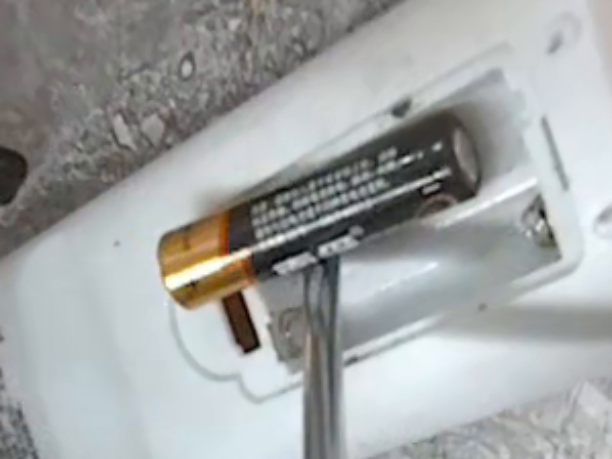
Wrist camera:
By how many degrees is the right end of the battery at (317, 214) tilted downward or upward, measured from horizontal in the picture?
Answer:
Upward by 24°
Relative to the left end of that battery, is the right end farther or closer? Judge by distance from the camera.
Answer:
Closer
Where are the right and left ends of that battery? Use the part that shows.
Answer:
(473, 144) and (163, 283)
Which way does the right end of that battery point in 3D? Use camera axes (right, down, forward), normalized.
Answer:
(0.74, -0.30, -0.61)
